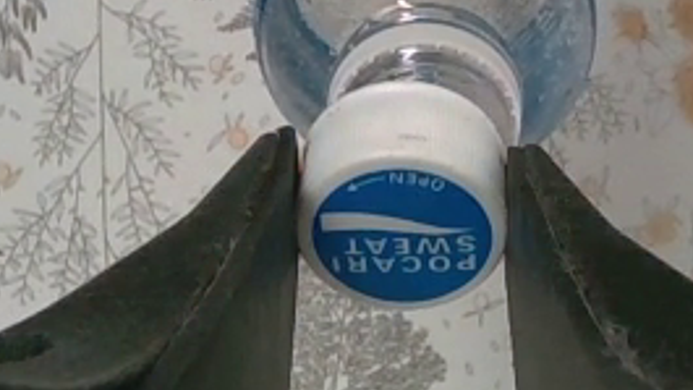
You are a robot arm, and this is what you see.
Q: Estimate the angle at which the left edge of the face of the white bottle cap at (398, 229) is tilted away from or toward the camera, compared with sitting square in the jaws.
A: 2° toward
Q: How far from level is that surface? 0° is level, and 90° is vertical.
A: 46°
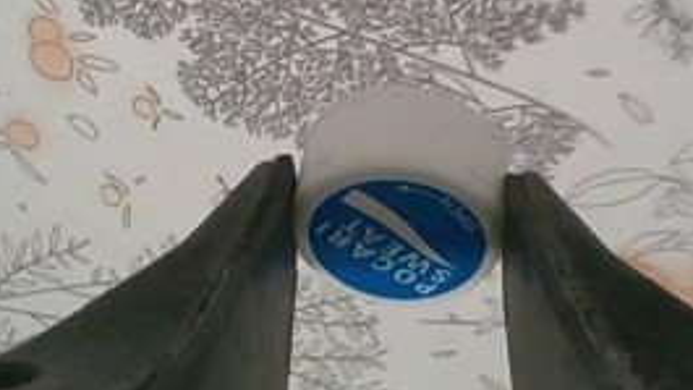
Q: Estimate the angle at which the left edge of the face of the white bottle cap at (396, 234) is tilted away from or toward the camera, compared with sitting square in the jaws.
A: 1° away
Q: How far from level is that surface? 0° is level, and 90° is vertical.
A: 15°
